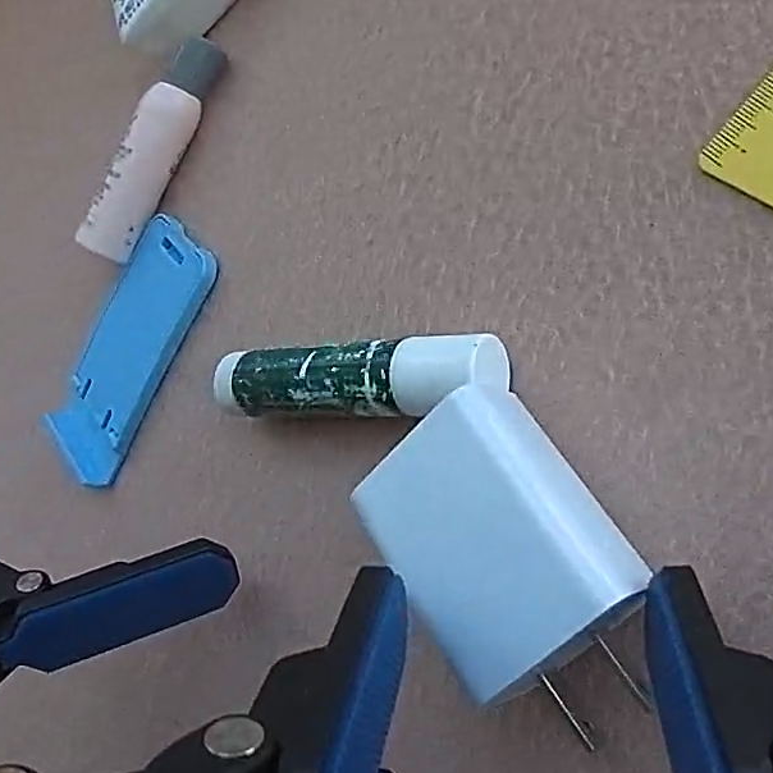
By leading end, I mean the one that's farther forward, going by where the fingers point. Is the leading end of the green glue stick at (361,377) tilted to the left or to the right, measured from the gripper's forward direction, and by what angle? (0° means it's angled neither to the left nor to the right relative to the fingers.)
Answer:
66° to the left
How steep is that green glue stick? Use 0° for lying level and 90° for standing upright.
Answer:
1°
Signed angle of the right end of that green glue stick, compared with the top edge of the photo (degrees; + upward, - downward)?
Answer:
5
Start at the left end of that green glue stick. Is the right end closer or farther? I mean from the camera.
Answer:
closer
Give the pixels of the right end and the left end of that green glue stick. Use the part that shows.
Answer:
(509,364) and (214,390)
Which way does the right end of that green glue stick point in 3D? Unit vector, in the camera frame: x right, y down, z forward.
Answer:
(0.81, -0.06, -0.58)
